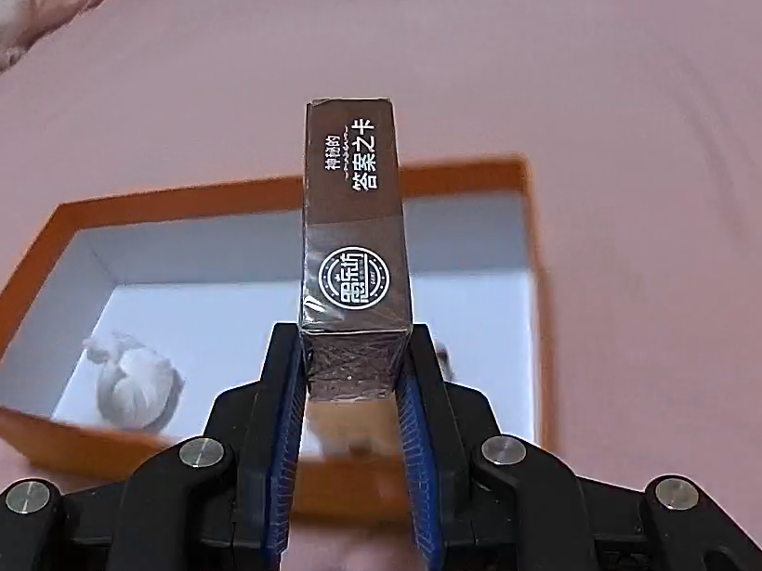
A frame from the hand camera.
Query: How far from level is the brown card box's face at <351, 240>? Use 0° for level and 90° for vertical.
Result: 26 degrees
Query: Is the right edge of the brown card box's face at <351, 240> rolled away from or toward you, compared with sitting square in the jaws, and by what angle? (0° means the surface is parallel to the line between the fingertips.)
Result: 2 degrees toward me
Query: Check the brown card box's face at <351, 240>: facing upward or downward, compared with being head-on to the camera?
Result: upward
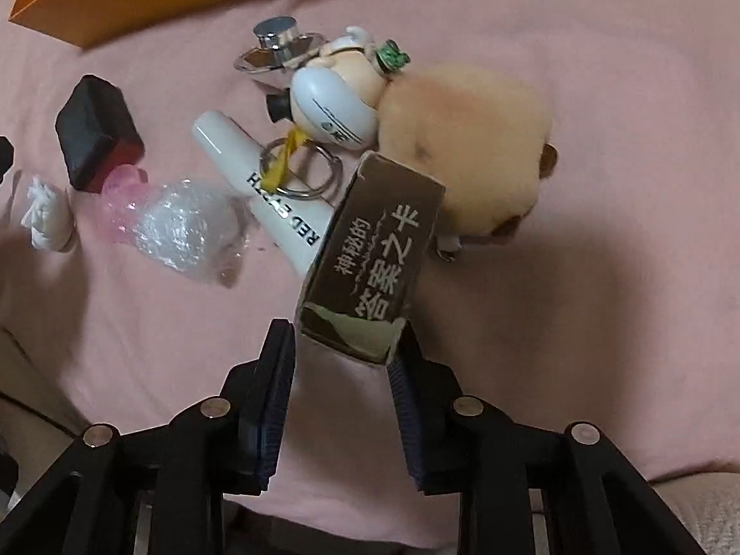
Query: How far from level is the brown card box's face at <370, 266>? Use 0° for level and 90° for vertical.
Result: 24 degrees
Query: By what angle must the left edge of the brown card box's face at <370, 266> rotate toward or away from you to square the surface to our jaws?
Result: turn it 3 degrees away from me
